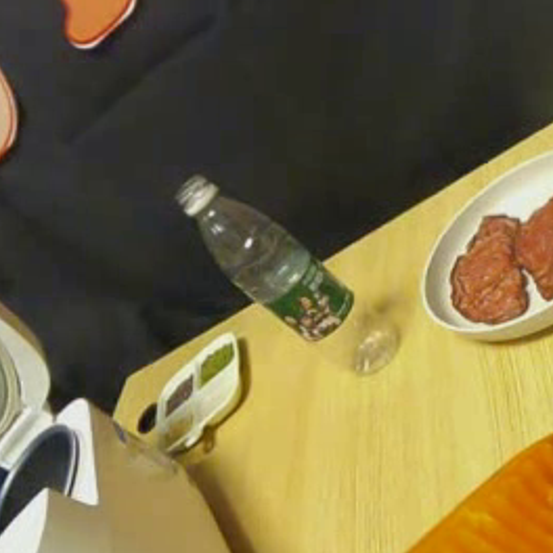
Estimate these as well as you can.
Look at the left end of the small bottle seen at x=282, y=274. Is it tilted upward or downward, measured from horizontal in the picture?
up
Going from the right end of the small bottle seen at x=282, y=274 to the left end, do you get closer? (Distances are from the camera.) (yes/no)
yes
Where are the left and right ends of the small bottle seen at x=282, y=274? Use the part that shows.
x=182, y=184 and x=390, y=357
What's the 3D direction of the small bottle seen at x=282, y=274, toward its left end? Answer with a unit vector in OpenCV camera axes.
x=-0.73, y=-0.65, z=-0.23
